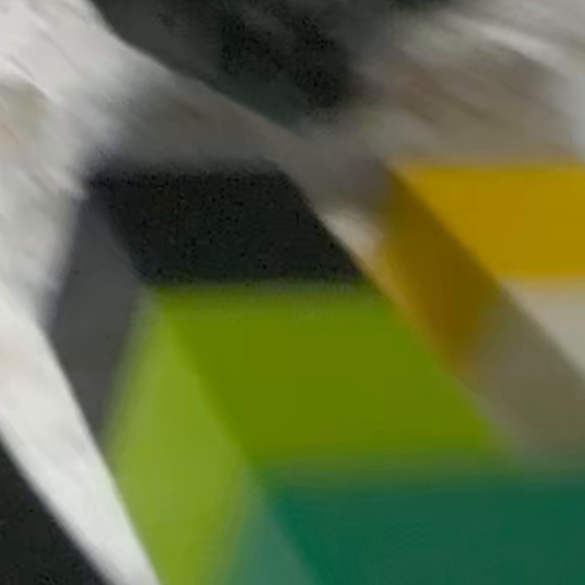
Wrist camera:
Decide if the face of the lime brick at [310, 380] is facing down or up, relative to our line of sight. up
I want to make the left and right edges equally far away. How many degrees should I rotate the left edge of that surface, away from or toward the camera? turn it away from the camera by 22 deg
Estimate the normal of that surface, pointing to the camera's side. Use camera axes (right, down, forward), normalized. (0.32, -0.52, -0.79)
